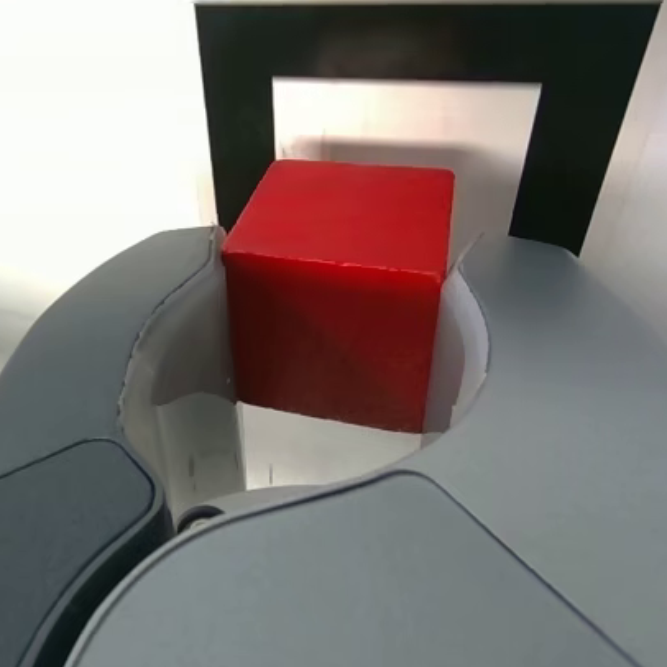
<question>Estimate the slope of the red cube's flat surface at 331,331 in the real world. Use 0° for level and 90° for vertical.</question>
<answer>11 deg</answer>
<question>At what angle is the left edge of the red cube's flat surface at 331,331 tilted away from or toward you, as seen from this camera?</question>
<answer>Away by 12 deg</answer>
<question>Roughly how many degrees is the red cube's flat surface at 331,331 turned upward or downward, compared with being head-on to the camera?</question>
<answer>Down by 32 deg</answer>
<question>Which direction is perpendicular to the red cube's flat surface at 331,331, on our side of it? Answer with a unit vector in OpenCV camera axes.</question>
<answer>(-0.18, 0.52, -0.84)</answer>
